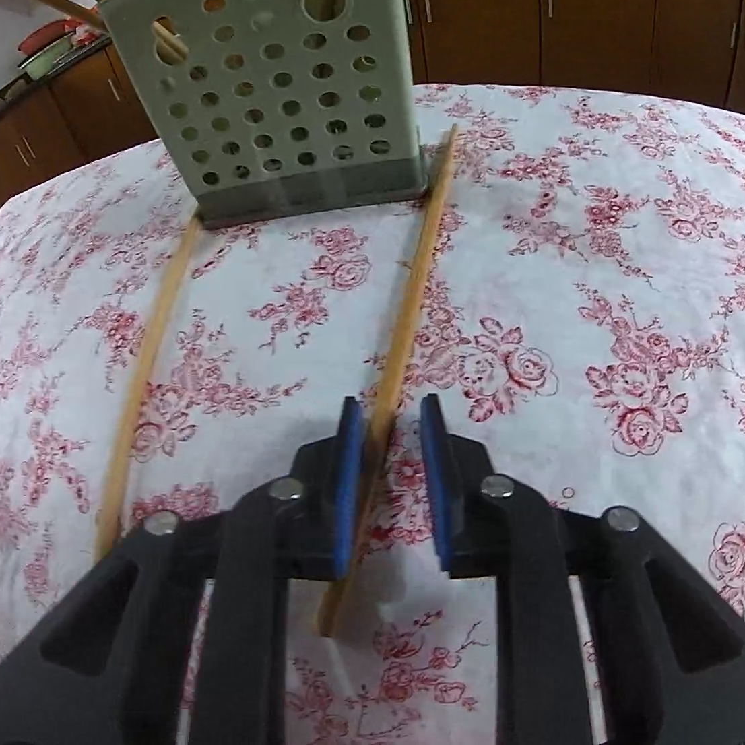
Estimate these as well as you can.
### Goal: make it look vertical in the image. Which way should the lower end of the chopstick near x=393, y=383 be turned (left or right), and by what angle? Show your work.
Ends: lower x=328, y=637; upper x=453, y=124
Result: Turn it 14 degrees right

